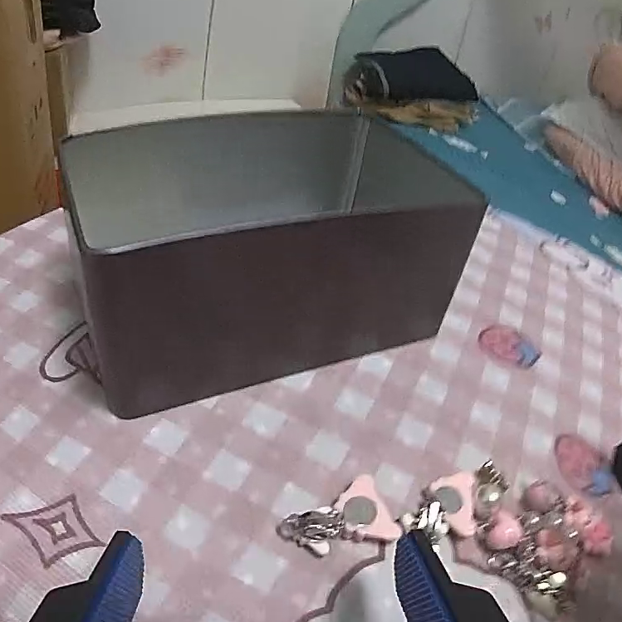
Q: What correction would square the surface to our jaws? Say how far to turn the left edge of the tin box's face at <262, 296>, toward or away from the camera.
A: Turn it away from the camera by 24°.
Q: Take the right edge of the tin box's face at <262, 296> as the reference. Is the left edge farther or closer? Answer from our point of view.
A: Closer.
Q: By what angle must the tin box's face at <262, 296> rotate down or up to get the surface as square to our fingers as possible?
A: Turn it up by 38°.
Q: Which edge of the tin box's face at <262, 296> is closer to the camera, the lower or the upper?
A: Upper.
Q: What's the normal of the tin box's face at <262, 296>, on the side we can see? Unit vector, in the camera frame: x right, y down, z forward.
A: (0.45, 0.62, -0.64)
